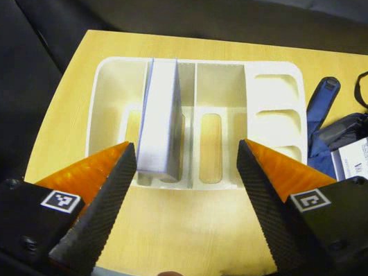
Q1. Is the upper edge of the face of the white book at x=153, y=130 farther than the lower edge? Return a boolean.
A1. True

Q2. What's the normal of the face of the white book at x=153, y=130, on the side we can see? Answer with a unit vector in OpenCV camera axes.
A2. x=0.04, y=-0.23, z=-0.97

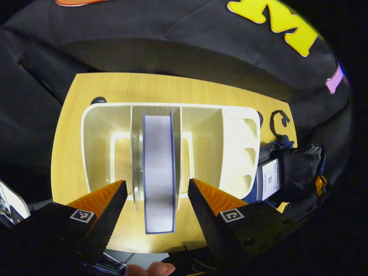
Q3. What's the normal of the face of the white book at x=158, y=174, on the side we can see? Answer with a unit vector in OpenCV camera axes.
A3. x=0.26, y=-0.17, z=-0.95

